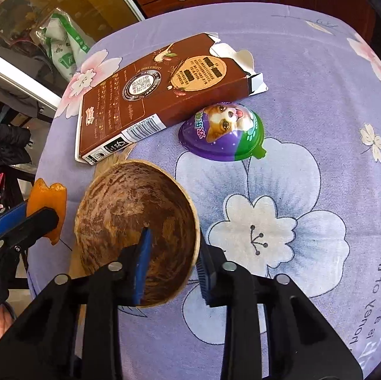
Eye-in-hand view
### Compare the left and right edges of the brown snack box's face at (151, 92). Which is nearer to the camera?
Right.

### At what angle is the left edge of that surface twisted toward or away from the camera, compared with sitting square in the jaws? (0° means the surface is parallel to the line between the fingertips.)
Away by 22 degrees.

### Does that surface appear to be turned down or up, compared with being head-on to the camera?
Up.

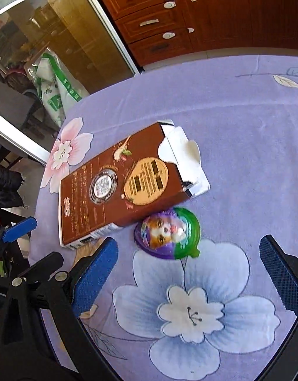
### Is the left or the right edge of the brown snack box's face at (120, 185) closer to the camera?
Right.

